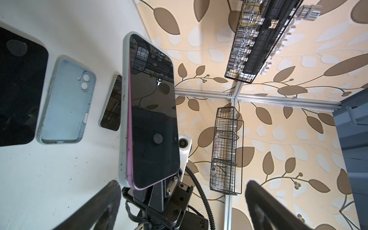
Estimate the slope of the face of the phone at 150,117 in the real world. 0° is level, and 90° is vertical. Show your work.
Normal (right, down, forward): [0.81, -0.17, -0.56]
Up: [0.97, 0.12, -0.22]
Result: 27 deg
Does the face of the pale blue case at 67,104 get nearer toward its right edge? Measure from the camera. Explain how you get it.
Normal (right, down, forward): [0.96, 0.12, -0.25]
Result: no
